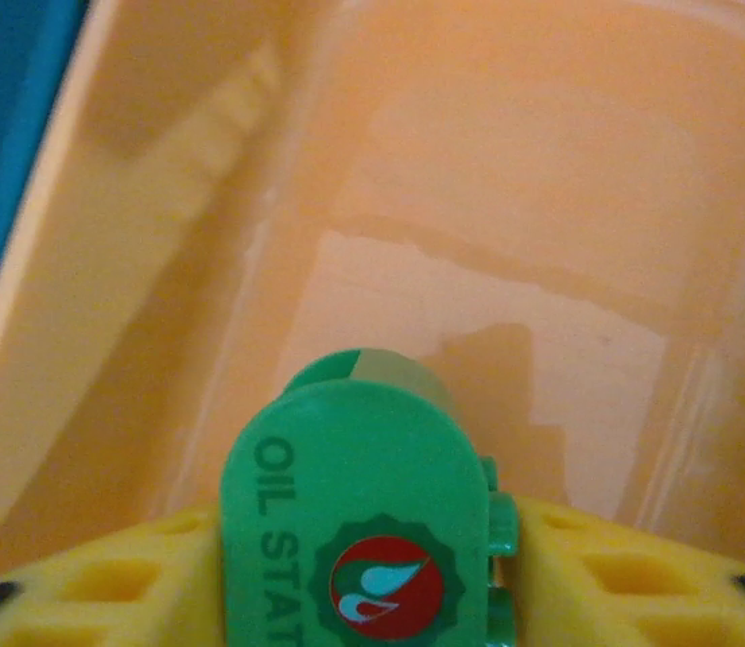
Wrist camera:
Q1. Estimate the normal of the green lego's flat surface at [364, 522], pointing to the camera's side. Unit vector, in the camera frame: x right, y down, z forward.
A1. (-0.04, 0.09, -1.00)

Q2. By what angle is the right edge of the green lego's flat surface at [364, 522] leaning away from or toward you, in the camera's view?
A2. Toward me by 4°.

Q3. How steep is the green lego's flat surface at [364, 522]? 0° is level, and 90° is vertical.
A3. 12°.

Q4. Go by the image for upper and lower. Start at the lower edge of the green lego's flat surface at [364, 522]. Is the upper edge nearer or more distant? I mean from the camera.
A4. Nearer.

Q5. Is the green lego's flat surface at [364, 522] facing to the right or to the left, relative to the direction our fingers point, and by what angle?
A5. To the left by 3°.

